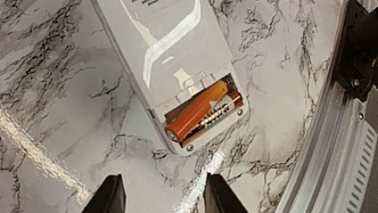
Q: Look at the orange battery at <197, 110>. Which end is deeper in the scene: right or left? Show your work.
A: Ends: right <225, 82>; left <169, 137>
Axis, left to right (right, down, forward): (0.68, -0.65, 0.33)
Result: the right end
